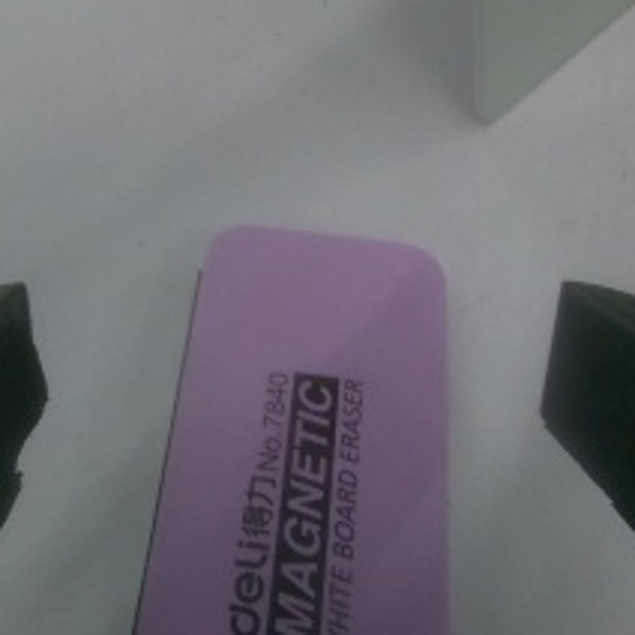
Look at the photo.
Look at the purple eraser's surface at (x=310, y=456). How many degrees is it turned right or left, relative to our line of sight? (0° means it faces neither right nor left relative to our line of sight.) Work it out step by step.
Normal (right, down, forward): x=0.15, y=-0.39, z=-0.91
Result: right by 8 deg
